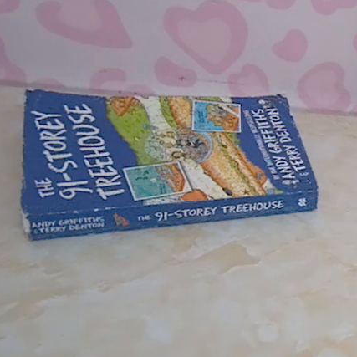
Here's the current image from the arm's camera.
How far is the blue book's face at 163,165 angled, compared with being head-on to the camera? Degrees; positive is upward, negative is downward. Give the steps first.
Normal (right, down, forward): [-0.04, -0.75, -0.66]
Result: 50
